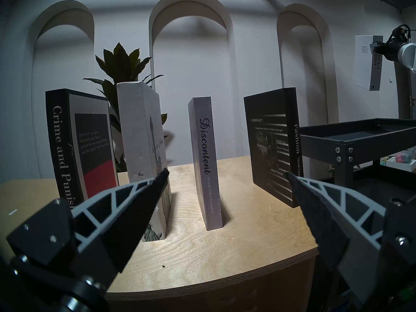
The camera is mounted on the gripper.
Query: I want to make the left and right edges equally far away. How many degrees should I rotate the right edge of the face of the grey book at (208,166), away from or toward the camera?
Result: Turn it 6° toward the camera.
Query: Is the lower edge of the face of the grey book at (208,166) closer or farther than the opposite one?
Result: Farther.
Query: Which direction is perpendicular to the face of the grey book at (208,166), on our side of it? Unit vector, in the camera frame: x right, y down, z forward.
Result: (0.10, 0.22, -0.97)
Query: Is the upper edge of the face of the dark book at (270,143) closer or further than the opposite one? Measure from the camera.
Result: Closer.
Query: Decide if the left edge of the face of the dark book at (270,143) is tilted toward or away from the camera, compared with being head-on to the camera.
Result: Away from the camera.
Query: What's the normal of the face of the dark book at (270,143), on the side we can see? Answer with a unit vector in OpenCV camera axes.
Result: (-0.95, 0.20, -0.23)
